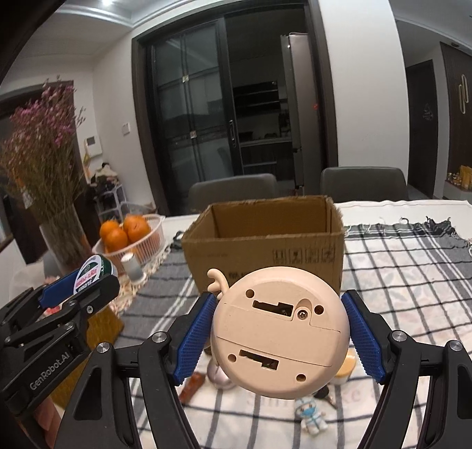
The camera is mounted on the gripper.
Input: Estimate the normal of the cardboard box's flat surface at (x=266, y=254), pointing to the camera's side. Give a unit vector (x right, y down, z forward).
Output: (-0.26, 0.44, -0.86)
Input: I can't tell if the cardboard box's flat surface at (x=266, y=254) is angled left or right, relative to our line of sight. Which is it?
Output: left
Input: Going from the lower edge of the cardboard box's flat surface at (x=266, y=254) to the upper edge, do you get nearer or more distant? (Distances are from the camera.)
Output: nearer
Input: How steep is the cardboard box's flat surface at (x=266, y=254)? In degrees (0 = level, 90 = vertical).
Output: 88 degrees
